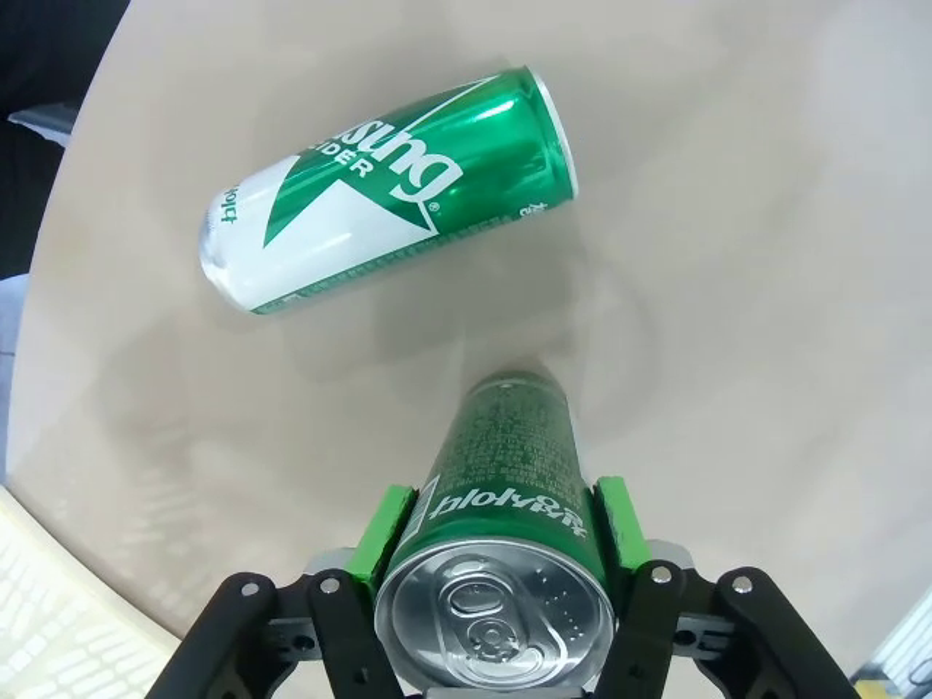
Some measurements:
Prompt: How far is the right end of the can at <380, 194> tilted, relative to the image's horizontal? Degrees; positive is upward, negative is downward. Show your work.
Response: Ends: right <564, 132>; left <203, 270>
Result: 21

